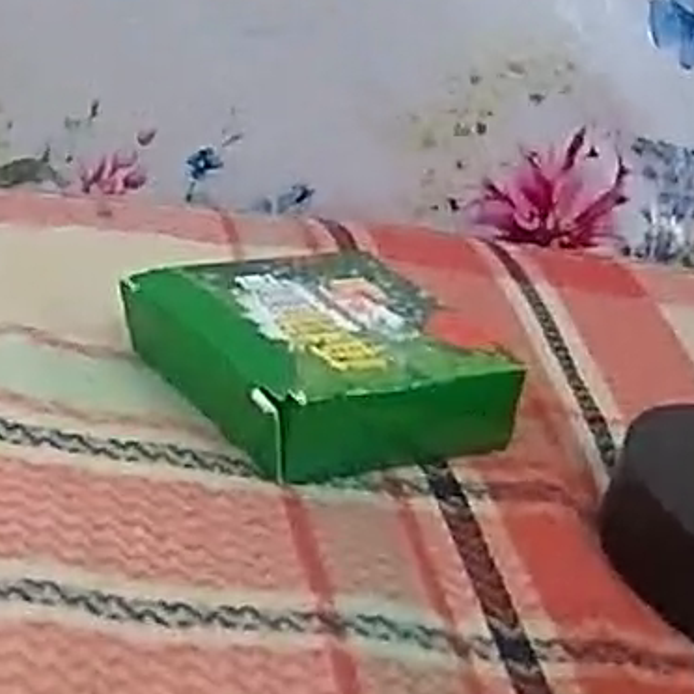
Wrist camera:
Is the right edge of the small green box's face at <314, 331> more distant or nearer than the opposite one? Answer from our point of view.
more distant

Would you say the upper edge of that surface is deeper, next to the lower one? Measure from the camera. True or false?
true

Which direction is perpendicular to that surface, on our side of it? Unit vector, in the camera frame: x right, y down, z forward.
[0.19, -0.89, -0.41]

